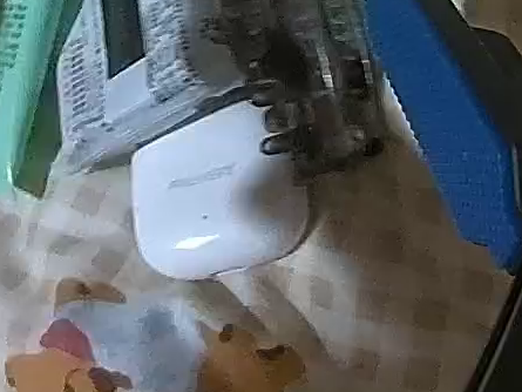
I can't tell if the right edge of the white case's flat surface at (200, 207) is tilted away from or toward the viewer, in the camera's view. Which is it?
Toward.

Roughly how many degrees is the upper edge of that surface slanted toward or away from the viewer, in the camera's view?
Away by 1 degree.

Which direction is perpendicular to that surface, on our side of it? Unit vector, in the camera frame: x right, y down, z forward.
(-0.39, -0.01, -0.92)

